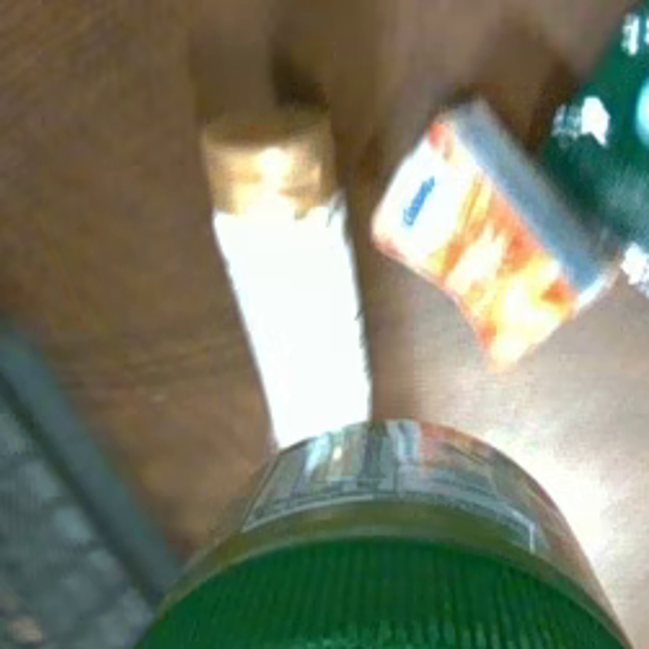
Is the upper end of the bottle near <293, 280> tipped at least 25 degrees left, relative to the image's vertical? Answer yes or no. no
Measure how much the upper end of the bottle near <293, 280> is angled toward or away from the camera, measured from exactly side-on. toward the camera by 30 degrees
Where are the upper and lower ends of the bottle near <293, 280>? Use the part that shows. <254, 110> and <330, 437>
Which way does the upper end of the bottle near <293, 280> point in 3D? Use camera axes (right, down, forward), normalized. [-0.18, -0.82, -0.54]
